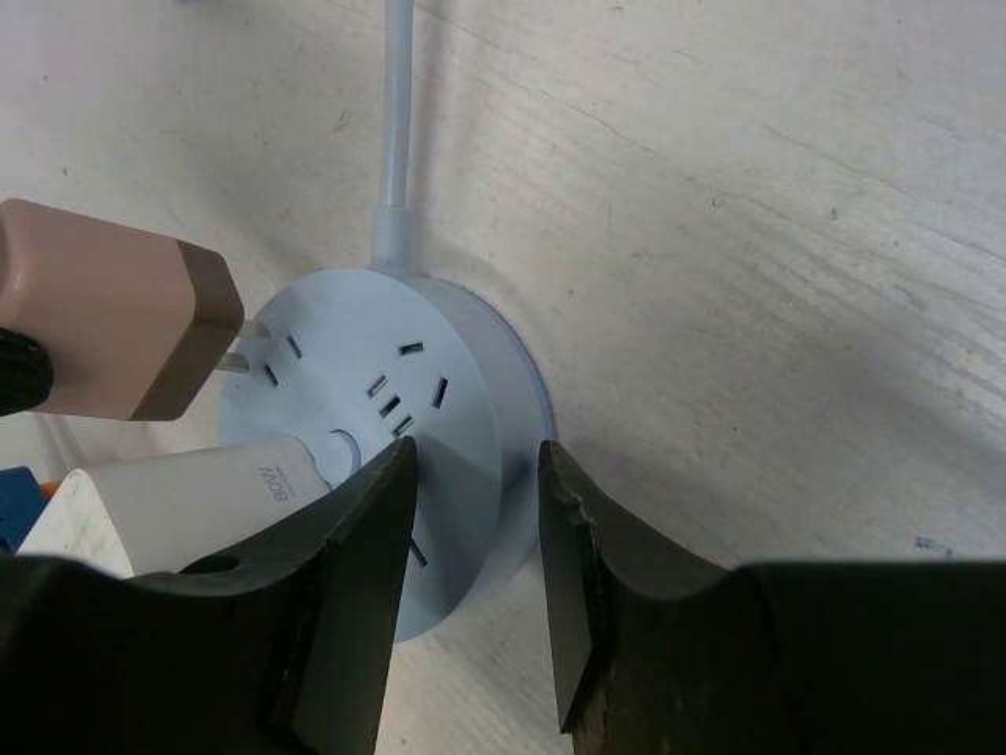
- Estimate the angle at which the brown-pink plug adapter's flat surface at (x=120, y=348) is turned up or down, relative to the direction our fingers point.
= Down by 5°
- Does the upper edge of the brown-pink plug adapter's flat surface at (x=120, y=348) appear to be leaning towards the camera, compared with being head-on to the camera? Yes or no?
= Yes
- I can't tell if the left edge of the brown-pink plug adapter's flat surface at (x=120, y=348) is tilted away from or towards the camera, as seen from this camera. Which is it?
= Towards
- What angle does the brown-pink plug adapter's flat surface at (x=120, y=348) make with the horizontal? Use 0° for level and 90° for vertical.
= 78°
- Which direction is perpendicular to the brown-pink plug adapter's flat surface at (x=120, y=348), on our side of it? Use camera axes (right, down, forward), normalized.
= x=0.50, y=0.71, z=-0.50
